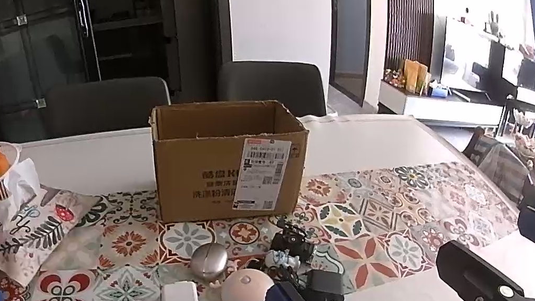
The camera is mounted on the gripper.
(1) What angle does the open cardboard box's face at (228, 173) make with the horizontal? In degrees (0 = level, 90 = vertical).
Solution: 89°
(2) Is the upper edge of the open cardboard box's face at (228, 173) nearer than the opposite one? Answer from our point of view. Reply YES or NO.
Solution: YES
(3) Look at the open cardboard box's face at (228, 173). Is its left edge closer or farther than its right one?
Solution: closer
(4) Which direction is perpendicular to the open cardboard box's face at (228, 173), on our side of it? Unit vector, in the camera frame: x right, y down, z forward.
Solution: (0.28, 0.46, -0.84)
